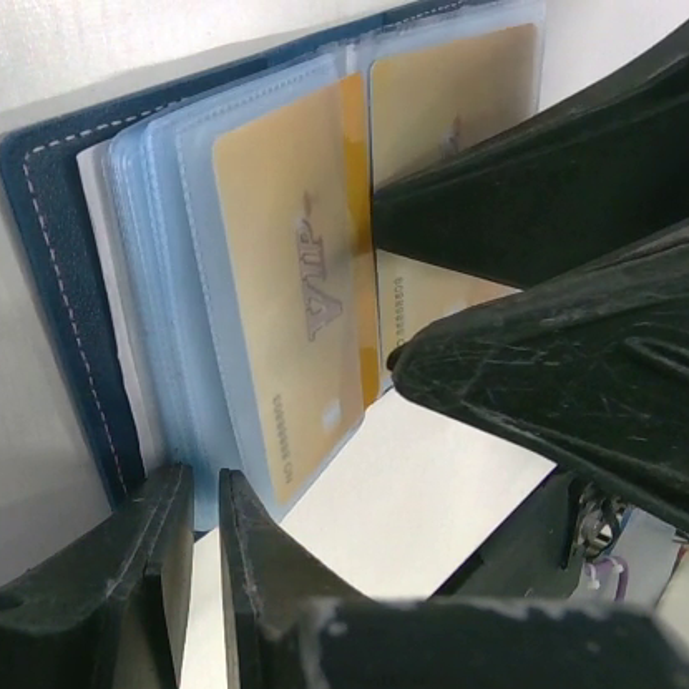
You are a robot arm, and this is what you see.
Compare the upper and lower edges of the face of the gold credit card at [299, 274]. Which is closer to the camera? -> upper
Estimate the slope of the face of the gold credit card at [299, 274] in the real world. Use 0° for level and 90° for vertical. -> 5°
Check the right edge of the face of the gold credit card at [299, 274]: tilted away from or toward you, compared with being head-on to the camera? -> away
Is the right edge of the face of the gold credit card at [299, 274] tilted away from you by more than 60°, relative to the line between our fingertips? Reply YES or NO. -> NO
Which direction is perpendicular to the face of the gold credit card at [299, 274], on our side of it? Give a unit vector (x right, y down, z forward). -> x=0.83, y=0.21, z=-0.52
